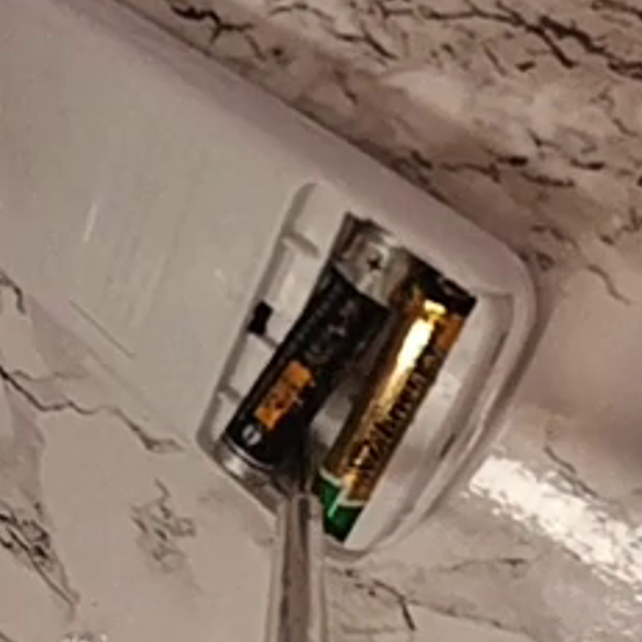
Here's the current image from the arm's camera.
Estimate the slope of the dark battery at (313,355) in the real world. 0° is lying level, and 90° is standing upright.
7 degrees
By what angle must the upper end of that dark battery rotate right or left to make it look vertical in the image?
turn it 32 degrees left
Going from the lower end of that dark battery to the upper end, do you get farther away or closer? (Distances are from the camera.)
closer
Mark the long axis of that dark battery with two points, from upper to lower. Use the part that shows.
(388,234) and (237,475)
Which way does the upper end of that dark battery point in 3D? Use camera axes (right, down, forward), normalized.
x=0.49, y=-0.80, z=-0.34
